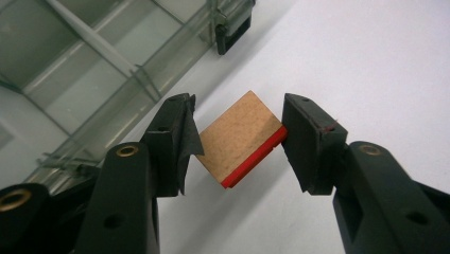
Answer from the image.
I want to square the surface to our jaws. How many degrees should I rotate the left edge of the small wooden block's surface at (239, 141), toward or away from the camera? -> Turn it toward the camera by 1°.
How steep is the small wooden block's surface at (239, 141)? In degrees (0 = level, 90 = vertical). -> 5°.
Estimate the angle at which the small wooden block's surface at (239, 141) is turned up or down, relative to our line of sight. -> Up by 8°.
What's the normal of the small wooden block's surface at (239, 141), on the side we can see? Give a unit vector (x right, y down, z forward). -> x=-0.03, y=-0.20, z=-0.98
